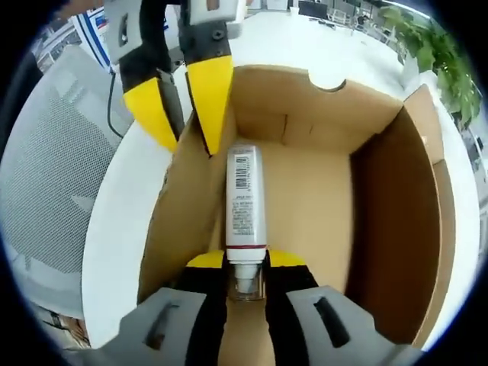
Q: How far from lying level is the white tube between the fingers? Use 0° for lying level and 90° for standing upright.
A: 2 deg.
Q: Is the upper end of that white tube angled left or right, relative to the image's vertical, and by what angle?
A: 1 deg left.
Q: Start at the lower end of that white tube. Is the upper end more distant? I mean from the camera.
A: Yep.
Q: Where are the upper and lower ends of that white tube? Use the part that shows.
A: (245, 145) and (246, 293)
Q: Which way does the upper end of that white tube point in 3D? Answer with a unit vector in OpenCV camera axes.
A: (-0.01, -0.93, 0.36)
